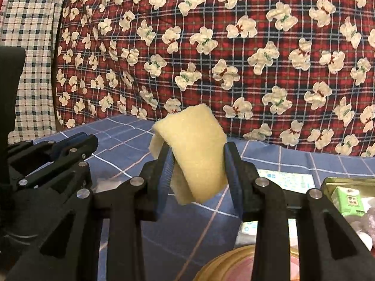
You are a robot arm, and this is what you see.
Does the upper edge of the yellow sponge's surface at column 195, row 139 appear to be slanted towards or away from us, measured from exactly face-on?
away
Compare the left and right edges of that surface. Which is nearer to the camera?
left
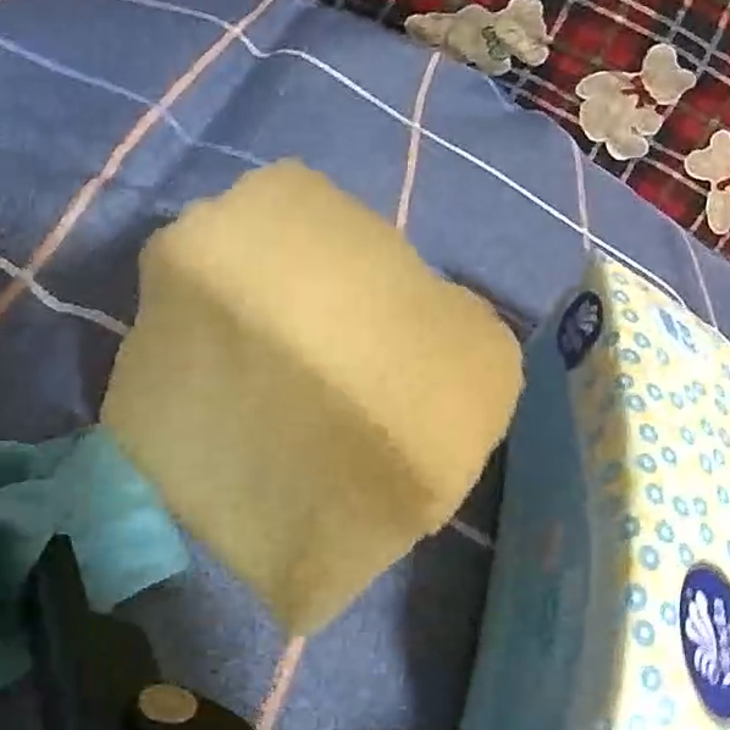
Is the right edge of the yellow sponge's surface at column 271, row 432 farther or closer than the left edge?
closer
